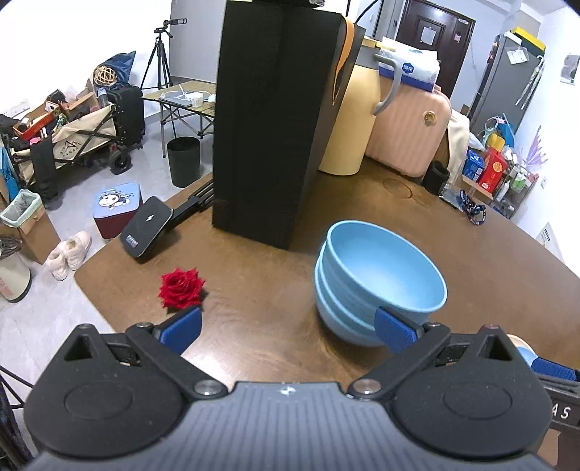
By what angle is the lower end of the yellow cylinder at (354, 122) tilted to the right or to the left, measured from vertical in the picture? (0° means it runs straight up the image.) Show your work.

Ends: lower (339, 176); upper (369, 67)
Result: 15° to the left.

